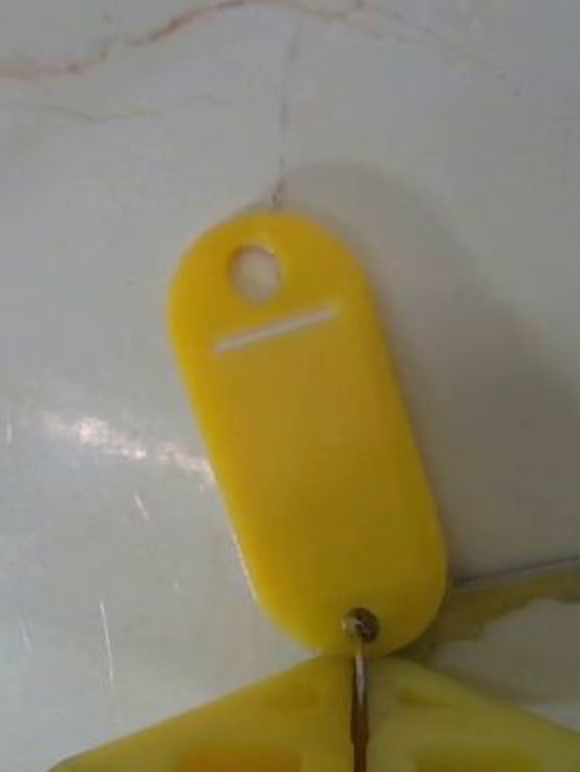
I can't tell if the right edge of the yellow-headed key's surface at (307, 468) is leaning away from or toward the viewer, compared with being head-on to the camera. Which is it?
toward the viewer

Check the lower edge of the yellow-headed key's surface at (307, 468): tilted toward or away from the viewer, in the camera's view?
away from the viewer

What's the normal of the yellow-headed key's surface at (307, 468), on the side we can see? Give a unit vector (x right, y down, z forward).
x=-0.28, y=0.21, z=-0.94

